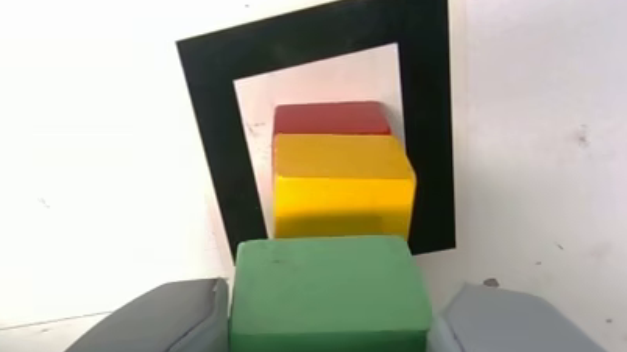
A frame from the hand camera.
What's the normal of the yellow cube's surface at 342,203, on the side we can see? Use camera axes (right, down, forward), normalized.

x=0.04, y=0.31, z=-0.95

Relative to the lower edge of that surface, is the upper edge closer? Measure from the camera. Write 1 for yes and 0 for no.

1

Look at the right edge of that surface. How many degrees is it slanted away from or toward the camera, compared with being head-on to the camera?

Away from the camera by 5 deg.

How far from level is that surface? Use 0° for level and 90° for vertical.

2 deg.

